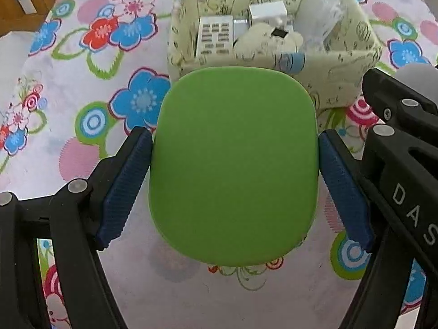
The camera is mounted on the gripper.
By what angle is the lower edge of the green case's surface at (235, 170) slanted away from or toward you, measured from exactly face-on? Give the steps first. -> Normal (right, down, forward): [-0.12, -0.11, -0.99]
Result: 5 degrees toward
